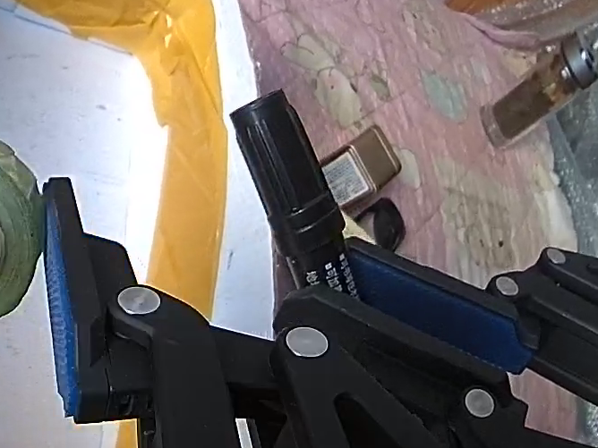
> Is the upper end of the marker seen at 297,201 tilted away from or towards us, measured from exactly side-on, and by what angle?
Towards by 14°
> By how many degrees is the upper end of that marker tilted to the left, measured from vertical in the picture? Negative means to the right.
19
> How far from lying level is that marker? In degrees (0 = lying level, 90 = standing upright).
12°
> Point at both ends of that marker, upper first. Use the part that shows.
258,98 and 330,306
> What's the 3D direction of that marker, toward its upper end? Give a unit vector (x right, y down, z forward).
(-0.34, -0.90, -0.26)
